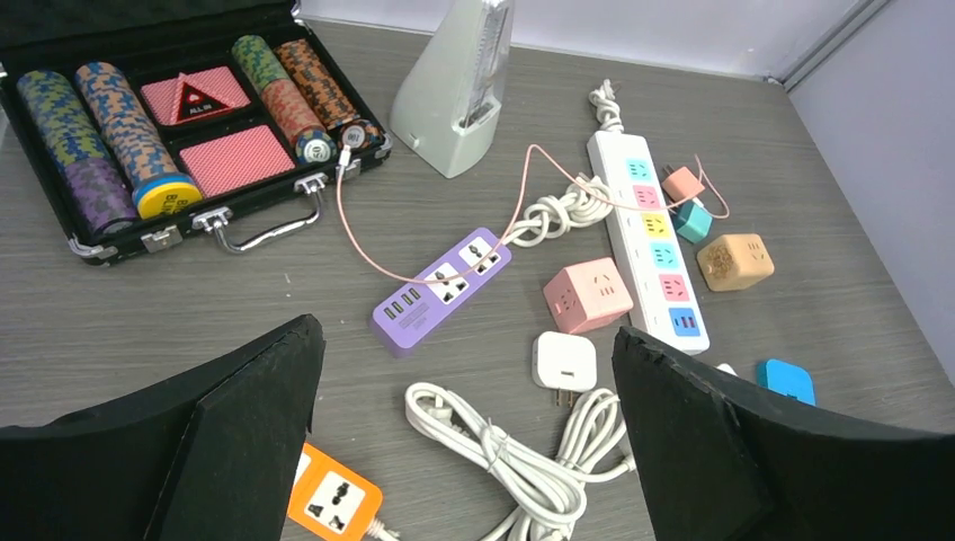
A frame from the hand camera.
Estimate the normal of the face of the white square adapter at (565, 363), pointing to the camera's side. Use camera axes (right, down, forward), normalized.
x=0.28, y=-0.42, z=-0.86
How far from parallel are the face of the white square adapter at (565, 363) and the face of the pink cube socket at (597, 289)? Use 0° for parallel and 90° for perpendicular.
1°
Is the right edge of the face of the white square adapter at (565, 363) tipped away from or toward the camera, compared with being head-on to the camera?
Away from the camera
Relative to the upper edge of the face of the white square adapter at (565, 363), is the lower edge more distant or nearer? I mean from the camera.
Nearer
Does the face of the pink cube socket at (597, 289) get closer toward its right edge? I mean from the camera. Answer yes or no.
No
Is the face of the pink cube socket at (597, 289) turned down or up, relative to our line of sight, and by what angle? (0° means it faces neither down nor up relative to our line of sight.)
28° up
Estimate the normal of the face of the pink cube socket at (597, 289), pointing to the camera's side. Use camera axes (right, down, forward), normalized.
x=0.28, y=-0.44, z=-0.85
